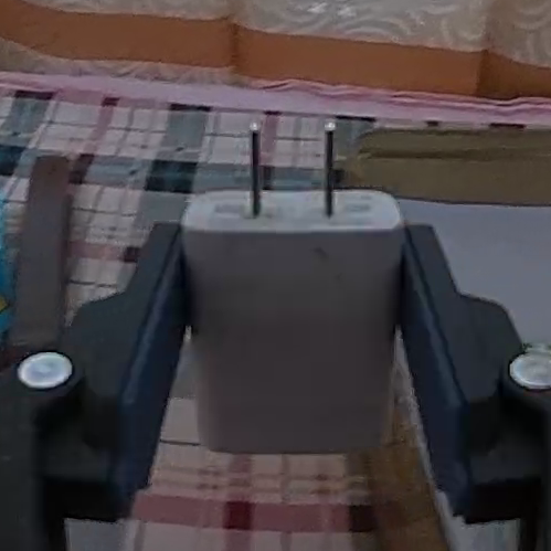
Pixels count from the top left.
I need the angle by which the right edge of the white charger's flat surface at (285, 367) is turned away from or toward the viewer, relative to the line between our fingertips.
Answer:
Toward by 2 deg.
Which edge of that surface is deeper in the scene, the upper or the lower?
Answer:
Lower.
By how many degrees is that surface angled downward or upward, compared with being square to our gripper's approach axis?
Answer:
Up by 1 deg.
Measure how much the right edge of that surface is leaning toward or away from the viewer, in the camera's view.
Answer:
Toward by 2 deg.
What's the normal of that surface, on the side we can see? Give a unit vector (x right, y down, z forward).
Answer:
[-0.05, 0.52, -0.85]
